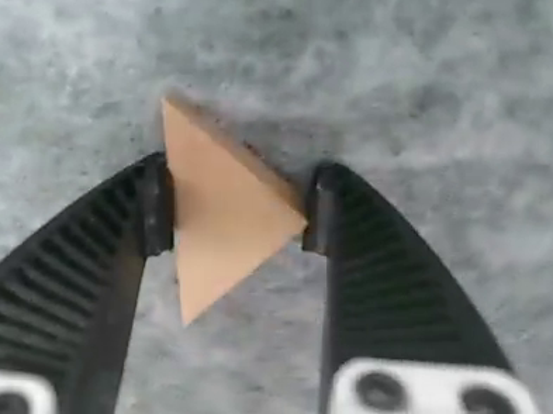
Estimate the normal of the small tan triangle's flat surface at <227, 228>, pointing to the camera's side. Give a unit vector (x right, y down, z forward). (-0.07, 0.54, -0.84)
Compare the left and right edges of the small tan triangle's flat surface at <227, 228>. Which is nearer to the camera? Right
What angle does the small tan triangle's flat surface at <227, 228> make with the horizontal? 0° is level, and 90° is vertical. 10°
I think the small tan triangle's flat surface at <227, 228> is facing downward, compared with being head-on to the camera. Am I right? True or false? True
